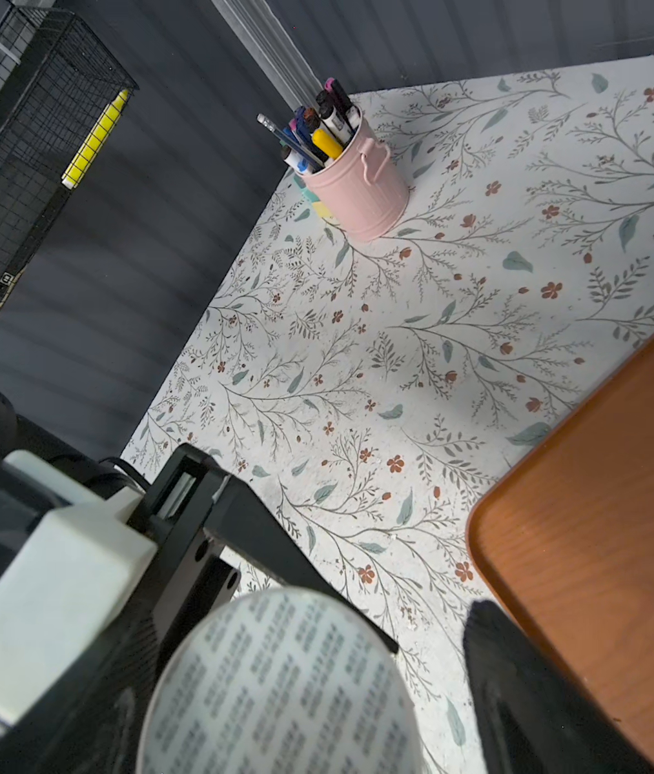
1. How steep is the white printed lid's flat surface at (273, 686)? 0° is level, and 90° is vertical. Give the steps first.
Normal (right, down, forward): [0.10, -0.48, -0.87]
Up: [-0.59, -0.38, -0.71]
Result: 42°
